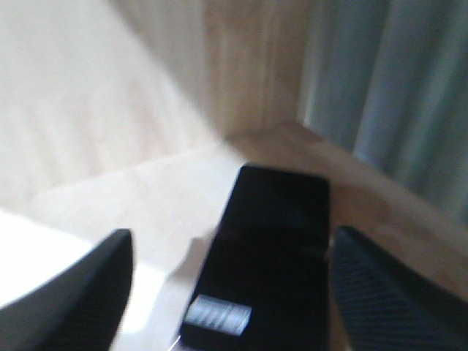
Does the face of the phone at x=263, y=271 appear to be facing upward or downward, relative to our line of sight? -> upward
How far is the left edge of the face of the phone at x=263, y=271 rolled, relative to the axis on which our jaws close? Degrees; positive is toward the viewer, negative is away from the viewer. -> 0
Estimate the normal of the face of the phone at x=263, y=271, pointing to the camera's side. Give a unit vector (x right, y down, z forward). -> (0.03, -0.82, -0.58)
